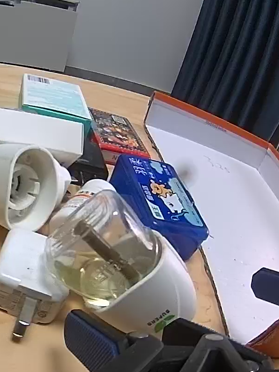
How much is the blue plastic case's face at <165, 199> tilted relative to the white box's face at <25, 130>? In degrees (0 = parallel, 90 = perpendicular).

30 deg

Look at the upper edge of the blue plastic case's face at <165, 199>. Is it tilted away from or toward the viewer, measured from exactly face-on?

away from the viewer

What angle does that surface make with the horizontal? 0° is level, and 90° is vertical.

2 deg

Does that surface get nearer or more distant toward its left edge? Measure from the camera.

nearer

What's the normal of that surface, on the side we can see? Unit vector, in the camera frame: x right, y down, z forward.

(0.39, -0.78, -0.49)

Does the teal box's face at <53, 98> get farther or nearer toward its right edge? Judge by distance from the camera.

farther

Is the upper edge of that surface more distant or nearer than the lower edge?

more distant

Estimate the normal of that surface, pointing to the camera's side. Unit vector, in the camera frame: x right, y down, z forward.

(0.41, -0.77, -0.49)

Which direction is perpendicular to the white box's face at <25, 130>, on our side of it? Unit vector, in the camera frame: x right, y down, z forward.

(0.49, -0.36, -0.80)

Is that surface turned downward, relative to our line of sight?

no

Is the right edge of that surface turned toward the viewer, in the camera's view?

no

